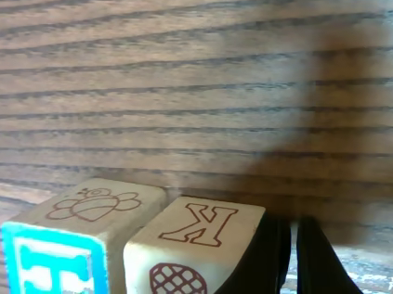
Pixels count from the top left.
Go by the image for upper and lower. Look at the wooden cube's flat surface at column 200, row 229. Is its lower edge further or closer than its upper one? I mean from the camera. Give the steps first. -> Normal (right, down, forward): x=0.00, y=-0.95, z=-0.32
Result: closer
